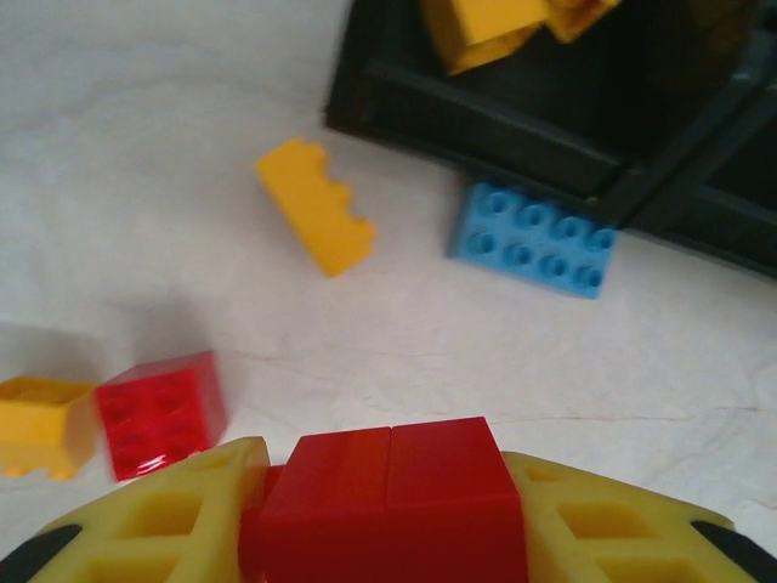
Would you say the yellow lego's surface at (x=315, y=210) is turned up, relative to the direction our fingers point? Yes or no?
Yes
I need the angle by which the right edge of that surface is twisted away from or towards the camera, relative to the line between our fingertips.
Away by 8°
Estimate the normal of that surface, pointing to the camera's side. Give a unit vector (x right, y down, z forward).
x=0.15, y=0.06, z=-0.99
